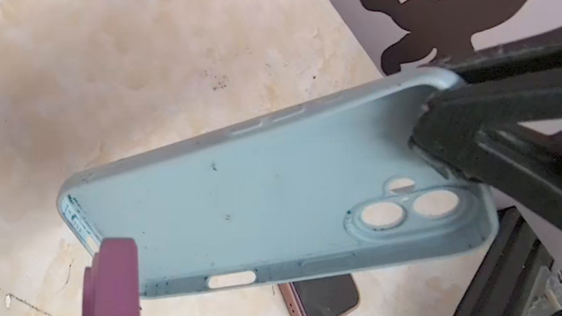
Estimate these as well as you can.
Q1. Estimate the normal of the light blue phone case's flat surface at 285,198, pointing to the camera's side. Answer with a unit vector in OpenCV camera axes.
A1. x=0.05, y=0.69, z=-0.72

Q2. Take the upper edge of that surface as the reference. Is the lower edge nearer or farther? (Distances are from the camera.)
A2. Farther

